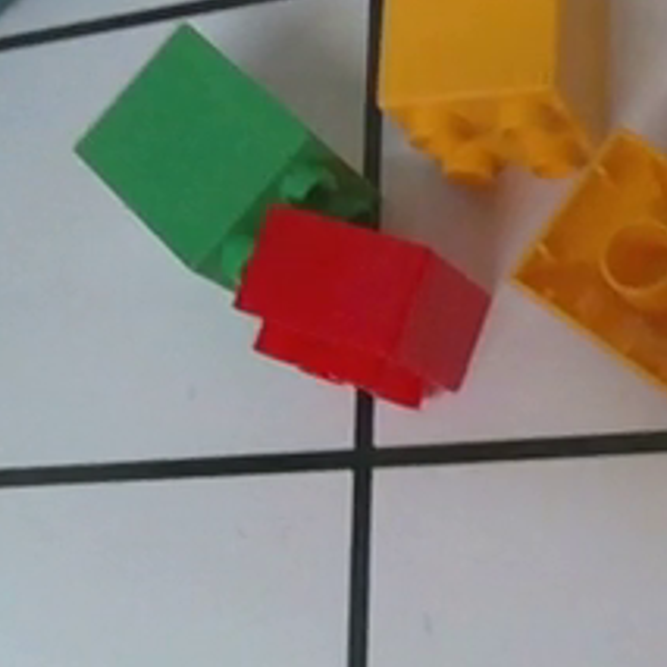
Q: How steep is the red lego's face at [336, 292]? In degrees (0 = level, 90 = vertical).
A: 1°
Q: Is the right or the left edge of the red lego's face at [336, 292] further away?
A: The left edge
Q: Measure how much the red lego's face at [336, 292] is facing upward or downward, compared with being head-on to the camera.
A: Upward by 16°
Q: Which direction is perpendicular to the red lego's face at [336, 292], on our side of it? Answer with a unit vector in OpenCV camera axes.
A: [-0.43, -0.22, -0.87]
